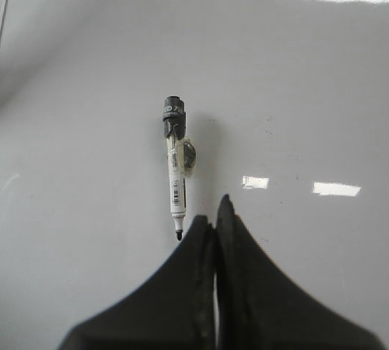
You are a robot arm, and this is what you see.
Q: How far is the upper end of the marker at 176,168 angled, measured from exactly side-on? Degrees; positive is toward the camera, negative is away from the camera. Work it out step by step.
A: Ends: upper 173,96; lower 179,240
Axis, lower to upper (right, down, forward): (-0.04, -1.00, 0.03)
Result: -3
